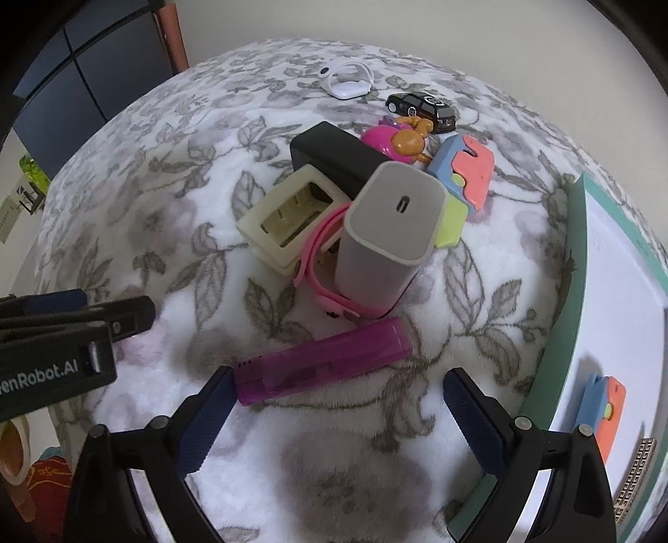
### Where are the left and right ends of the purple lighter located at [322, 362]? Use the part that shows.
[234, 387] and [409, 331]

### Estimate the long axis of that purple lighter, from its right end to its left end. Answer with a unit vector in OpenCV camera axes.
x=-0.95, y=0.29, z=-0.11

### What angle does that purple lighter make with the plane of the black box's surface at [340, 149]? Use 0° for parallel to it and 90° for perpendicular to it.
1 deg

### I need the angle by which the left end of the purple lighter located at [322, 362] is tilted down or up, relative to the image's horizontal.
18 deg down

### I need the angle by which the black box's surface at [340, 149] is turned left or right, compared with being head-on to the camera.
2 deg right

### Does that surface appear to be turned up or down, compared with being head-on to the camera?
Up

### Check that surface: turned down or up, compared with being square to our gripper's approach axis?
Up

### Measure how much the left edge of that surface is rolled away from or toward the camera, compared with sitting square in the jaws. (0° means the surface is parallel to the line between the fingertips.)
1 deg toward

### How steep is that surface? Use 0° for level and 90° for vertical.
5 deg

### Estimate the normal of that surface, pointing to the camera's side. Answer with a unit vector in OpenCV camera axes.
x=0.00, y=-0.38, z=-0.92

